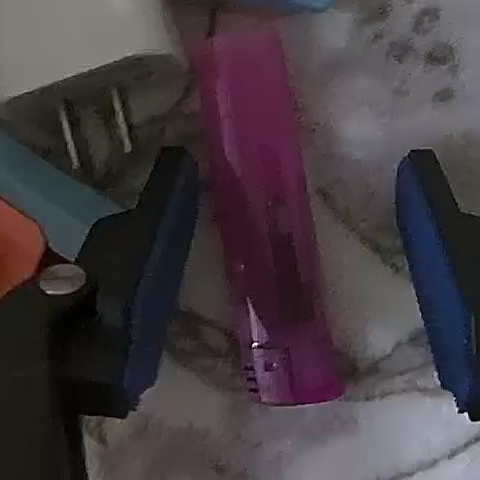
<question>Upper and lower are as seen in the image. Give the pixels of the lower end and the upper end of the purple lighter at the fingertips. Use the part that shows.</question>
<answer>(297, 406) and (236, 29)</answer>
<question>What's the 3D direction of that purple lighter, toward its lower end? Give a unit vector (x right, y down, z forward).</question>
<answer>x=0.15, y=0.98, z=0.10</answer>
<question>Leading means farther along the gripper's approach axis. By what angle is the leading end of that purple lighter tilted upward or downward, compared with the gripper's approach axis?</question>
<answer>59 degrees upward</answer>
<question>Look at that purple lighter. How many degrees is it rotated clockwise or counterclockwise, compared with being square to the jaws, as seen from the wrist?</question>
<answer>11 degrees counterclockwise</answer>
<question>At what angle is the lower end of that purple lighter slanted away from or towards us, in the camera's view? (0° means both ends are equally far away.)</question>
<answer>4 degrees away from us</answer>
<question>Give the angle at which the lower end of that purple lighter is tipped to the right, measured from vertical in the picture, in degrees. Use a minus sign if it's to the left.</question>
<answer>9</answer>
